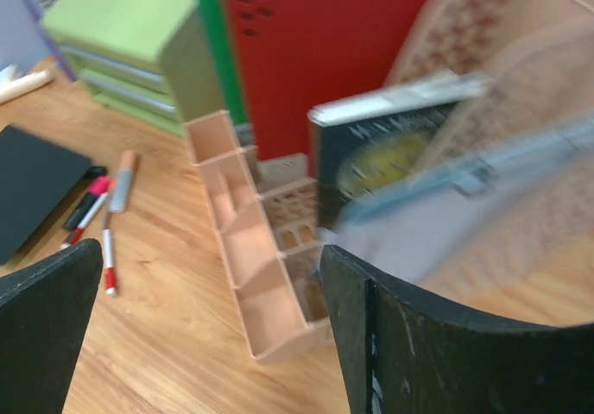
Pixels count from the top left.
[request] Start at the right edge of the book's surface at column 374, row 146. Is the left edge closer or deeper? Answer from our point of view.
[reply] closer
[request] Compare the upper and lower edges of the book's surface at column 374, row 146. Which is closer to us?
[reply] the upper edge
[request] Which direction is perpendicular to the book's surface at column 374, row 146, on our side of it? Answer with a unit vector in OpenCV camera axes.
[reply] [0.17, 0.80, -0.57]
